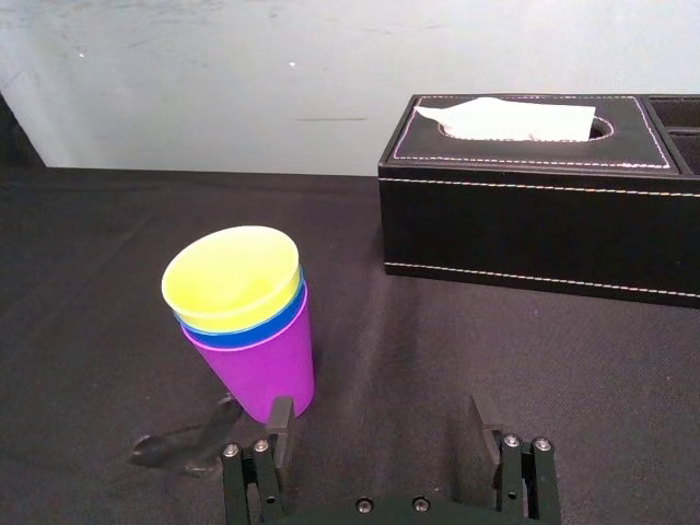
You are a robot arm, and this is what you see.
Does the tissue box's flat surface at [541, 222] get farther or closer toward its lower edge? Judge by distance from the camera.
Farther.
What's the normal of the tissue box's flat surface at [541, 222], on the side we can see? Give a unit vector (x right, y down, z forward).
(-0.29, 0.65, -0.70)
